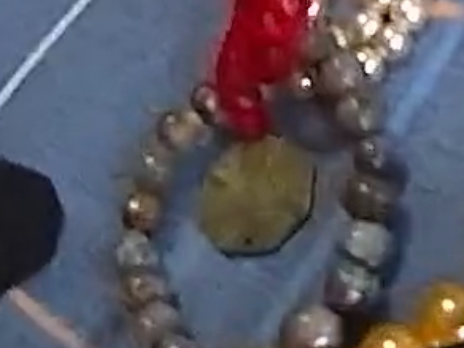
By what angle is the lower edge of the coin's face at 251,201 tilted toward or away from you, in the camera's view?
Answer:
Toward me by 31 deg
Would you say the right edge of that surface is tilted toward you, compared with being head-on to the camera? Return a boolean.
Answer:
True
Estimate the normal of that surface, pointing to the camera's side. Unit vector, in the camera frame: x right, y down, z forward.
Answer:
(-0.43, -0.49, -0.76)
